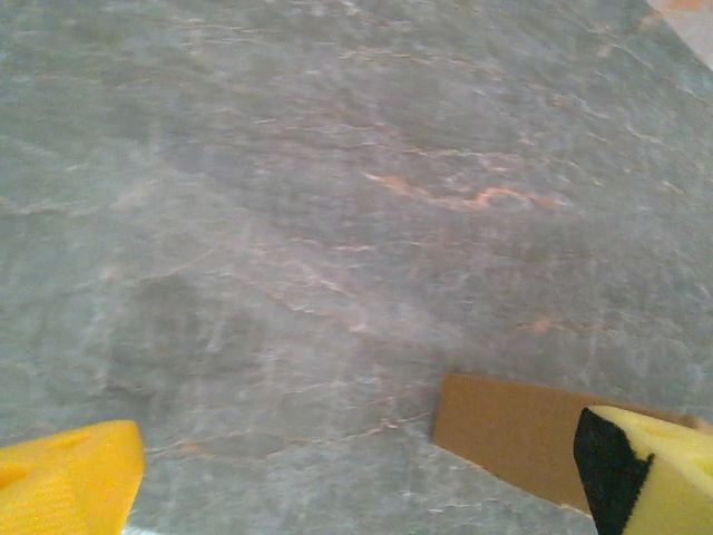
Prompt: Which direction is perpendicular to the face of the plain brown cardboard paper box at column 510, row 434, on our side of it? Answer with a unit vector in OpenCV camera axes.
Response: [-0.89, -0.25, -0.38]

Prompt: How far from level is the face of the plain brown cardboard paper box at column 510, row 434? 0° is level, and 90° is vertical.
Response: 89 deg.

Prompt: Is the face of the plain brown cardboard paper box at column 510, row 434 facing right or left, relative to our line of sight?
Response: Left.

